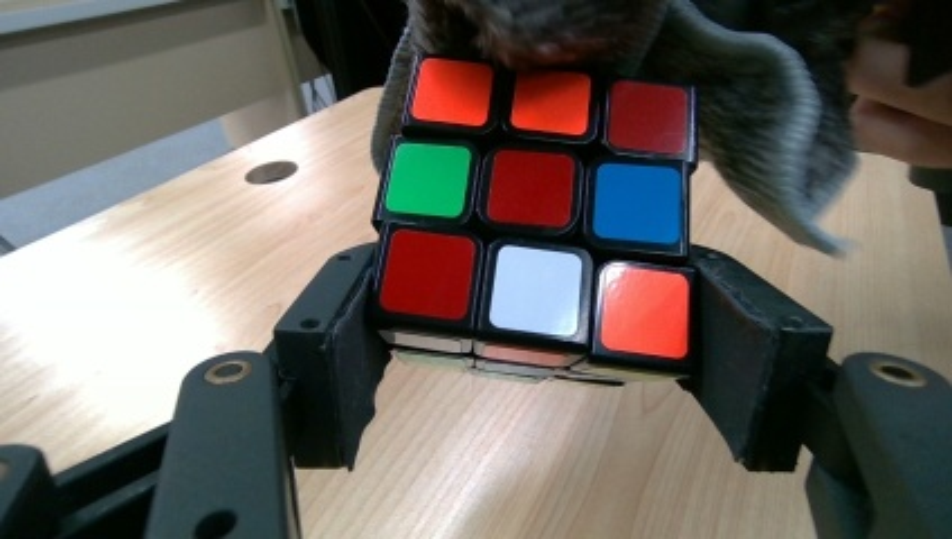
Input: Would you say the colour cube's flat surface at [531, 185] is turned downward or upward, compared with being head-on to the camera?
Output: Up.
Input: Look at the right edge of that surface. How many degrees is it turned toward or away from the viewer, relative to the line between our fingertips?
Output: 3 degrees toward.
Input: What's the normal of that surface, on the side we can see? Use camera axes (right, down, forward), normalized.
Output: (-0.04, -0.20, -0.98)
